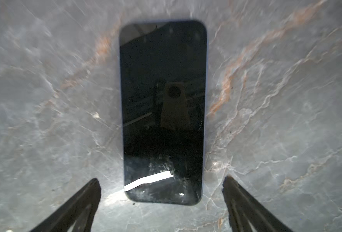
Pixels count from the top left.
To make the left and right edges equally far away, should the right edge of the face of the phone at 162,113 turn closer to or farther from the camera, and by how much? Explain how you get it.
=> Normal (right, down, forward): (-0.02, 0.16, -0.99)
Result: Turn it farther from the camera by 5°.
